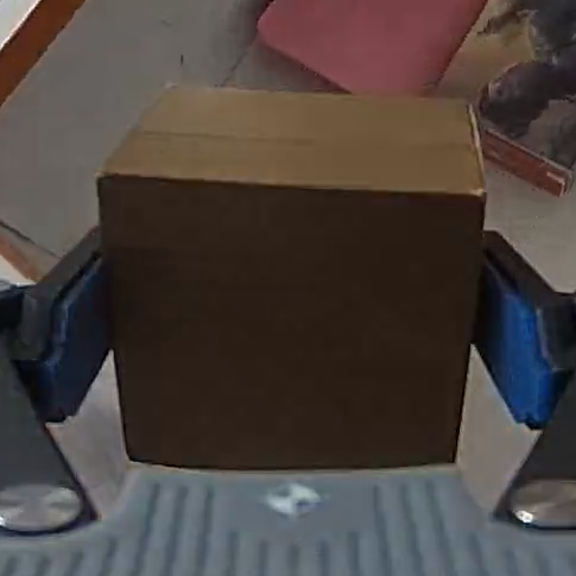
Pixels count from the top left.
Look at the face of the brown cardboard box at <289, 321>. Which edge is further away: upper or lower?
Lower.
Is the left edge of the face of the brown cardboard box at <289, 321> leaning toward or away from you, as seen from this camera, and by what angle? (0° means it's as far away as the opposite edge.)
Away by 5°.
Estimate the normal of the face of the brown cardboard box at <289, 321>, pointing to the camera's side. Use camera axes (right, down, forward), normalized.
(-0.08, 0.48, -0.87)
